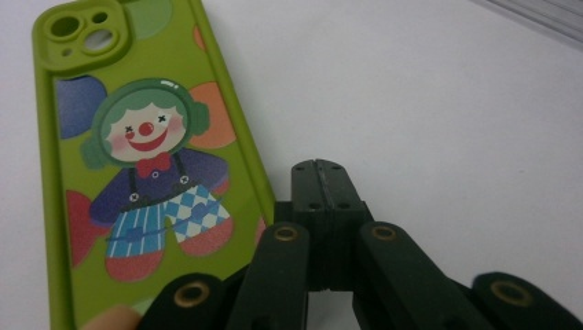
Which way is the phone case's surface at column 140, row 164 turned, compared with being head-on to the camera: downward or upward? up
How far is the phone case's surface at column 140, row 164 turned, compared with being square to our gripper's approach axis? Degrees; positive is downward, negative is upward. -39
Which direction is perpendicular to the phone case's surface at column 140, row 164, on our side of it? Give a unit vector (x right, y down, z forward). x=-0.03, y=-0.37, z=-0.93
